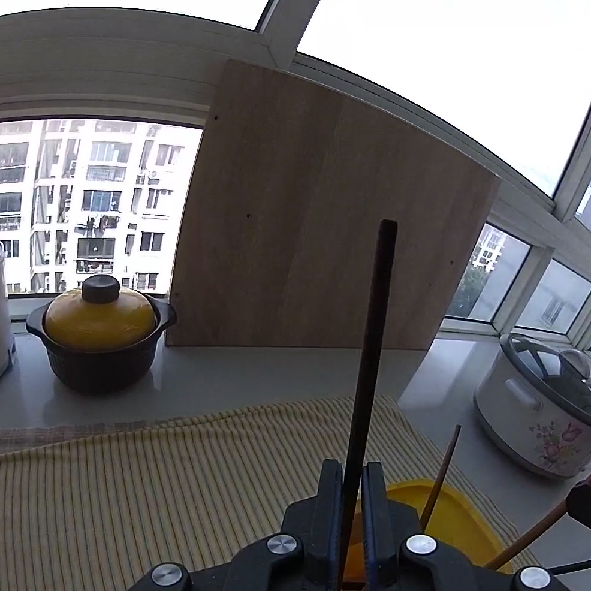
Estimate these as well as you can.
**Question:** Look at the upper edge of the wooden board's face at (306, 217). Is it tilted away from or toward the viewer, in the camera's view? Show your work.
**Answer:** Normal (right, down, forward): [0.39, 0.40, -0.83]
Result: Toward.

